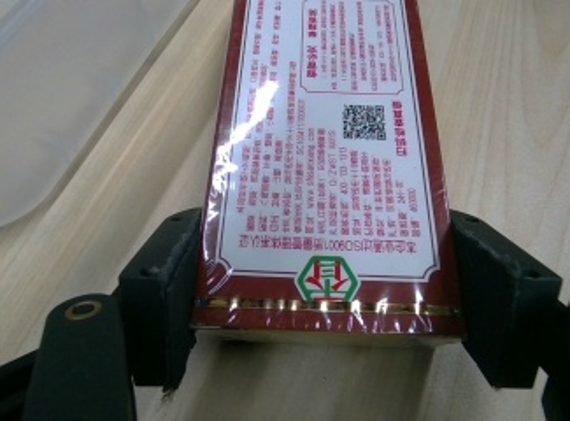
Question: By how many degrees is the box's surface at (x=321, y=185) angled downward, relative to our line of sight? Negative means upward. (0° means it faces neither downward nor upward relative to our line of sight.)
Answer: -28

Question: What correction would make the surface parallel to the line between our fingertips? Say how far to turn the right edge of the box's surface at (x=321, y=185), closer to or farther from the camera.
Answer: 0°

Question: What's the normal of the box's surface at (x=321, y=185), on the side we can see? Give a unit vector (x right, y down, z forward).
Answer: x=0.00, y=-0.40, z=-0.92

